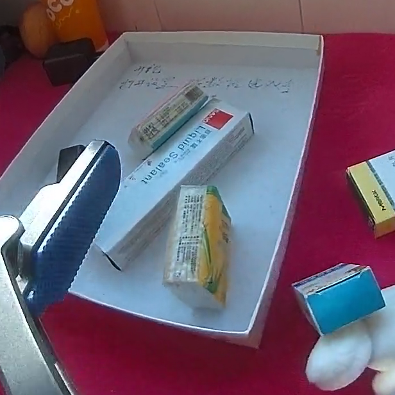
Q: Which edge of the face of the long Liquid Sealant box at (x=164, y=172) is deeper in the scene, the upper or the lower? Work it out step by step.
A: Normal (right, down, forward): x=-0.24, y=-0.56, z=-0.79
Result: Upper
